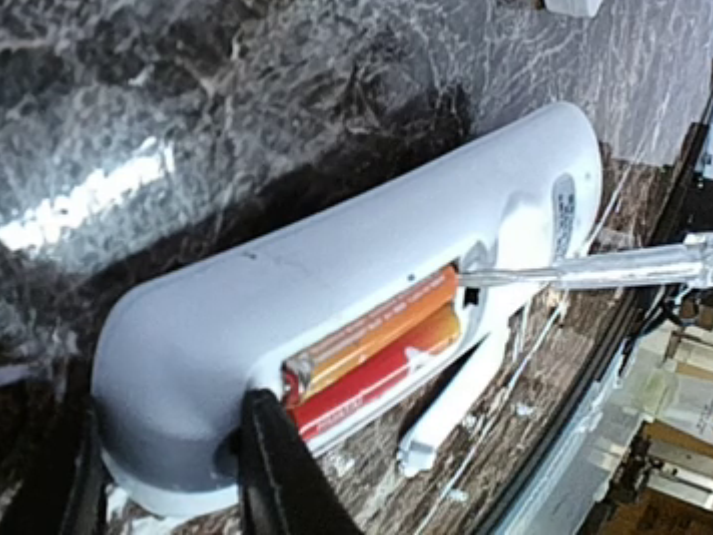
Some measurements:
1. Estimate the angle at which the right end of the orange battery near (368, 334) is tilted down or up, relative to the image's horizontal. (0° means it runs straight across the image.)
Up by 32°
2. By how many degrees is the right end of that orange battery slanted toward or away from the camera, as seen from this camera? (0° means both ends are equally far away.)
Away from the camera by 39°
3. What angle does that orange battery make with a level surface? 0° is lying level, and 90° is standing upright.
6°
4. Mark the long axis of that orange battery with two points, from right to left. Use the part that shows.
(457, 275) and (277, 389)
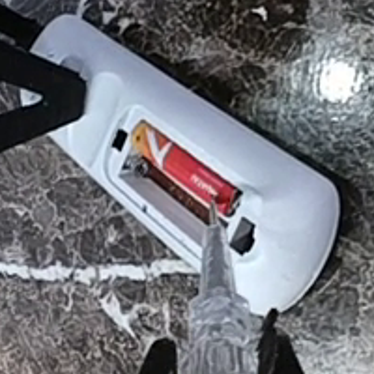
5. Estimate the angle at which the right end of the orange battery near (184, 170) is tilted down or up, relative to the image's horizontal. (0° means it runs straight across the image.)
Down by 36°
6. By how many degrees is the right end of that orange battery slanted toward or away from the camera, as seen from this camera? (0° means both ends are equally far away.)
Toward the camera by 35°
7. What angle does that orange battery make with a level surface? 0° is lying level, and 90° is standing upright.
1°
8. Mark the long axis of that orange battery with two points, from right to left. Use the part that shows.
(236, 207) and (132, 131)
